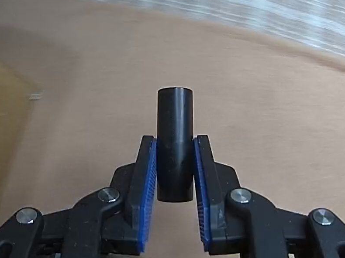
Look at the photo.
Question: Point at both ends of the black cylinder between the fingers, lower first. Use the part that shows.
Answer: (176, 202) and (173, 86)

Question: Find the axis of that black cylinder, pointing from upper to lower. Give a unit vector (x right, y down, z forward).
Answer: (0.03, 1.00, -0.06)

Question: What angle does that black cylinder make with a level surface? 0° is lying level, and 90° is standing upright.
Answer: 9°

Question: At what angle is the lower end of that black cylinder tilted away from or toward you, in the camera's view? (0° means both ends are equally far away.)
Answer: 0°

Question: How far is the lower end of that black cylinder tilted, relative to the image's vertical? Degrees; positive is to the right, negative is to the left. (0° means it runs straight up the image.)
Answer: 2

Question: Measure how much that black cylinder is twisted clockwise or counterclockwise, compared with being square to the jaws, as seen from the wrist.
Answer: 2° CCW

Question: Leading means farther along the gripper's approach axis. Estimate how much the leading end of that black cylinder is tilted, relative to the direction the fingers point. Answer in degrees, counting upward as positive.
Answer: 60

